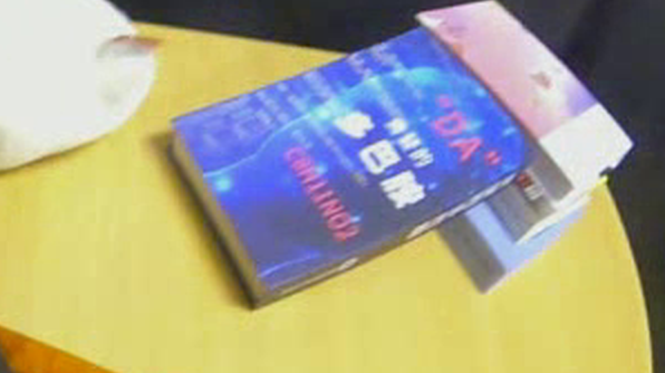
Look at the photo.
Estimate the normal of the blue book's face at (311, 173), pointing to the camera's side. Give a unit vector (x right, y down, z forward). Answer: x=0.25, y=-0.57, z=-0.78
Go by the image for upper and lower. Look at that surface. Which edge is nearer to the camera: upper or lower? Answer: lower
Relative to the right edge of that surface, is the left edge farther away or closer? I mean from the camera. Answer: closer
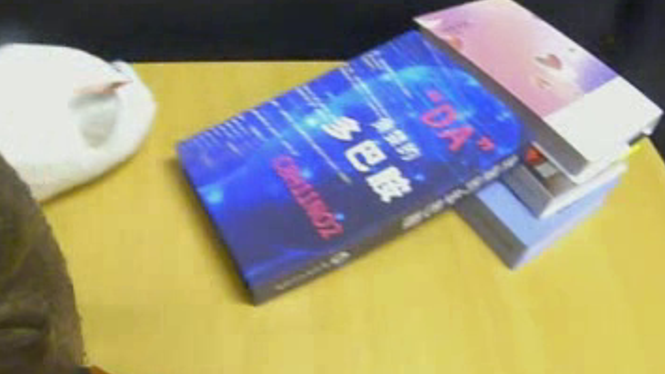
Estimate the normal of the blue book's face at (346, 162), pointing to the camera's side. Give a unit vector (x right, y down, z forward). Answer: x=-0.05, y=-0.57, z=-0.82
